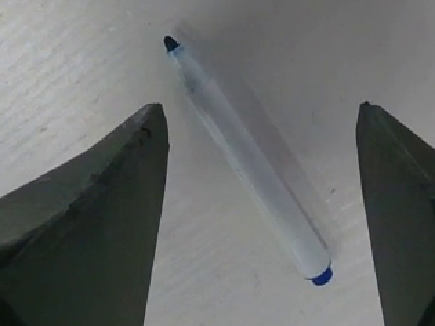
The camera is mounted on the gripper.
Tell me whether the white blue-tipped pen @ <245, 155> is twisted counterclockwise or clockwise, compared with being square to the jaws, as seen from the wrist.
CCW
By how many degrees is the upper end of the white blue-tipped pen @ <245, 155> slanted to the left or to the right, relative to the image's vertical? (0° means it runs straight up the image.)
left by 33°
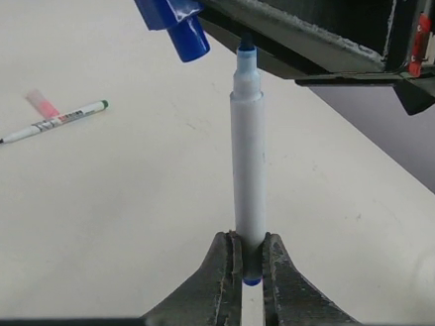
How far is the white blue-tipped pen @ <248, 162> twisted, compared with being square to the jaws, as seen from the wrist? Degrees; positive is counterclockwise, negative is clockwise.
1
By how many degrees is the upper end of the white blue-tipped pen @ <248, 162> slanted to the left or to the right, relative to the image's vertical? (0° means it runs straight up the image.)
left by 1°
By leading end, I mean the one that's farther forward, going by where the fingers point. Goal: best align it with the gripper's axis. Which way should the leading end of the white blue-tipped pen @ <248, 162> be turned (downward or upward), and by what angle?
turn it down by 67°
